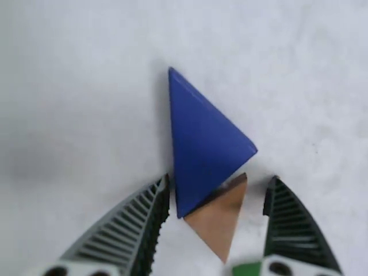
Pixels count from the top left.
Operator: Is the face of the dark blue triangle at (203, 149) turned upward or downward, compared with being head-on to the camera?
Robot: down
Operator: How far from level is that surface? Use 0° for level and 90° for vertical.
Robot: 1°
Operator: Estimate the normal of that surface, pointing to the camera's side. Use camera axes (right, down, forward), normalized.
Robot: x=0.00, y=0.39, z=-0.92
